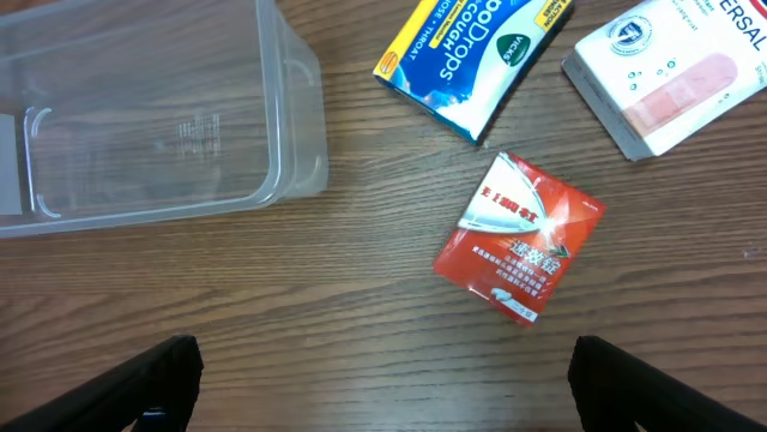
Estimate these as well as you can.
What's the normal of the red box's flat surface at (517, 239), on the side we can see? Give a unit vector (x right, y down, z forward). x=-0.25, y=0.03, z=-0.97
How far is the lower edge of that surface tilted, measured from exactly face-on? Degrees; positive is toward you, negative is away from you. -5
